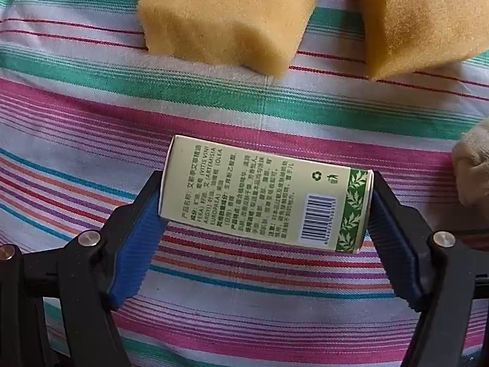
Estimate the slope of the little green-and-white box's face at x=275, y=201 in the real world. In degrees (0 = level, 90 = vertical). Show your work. Normal (right, down, forward): (-0.07, 0.05, -1.00)
Up: (-0.05, 0.06, -1.00)
Result: 1°
